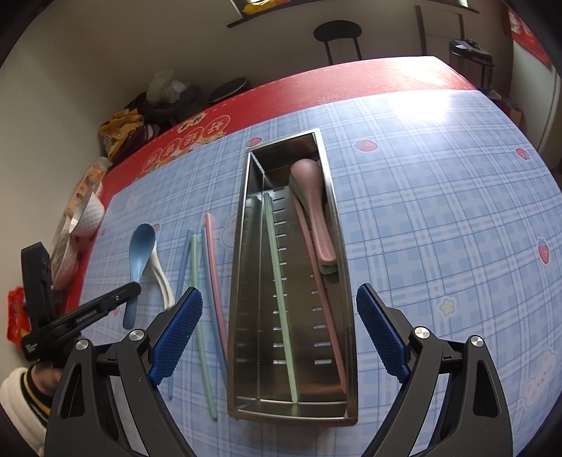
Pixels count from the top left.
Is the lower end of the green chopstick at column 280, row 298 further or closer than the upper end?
Closer.
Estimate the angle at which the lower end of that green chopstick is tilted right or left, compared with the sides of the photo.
Right by 8 deg.
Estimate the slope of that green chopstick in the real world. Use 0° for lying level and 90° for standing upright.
0 deg.
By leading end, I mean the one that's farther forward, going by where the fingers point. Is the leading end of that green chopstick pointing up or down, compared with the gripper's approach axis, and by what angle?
Up by 42 deg.
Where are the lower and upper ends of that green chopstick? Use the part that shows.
column 296, row 403 and column 266, row 192
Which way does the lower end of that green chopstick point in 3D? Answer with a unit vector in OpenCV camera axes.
(0.14, 0.82, -0.55)
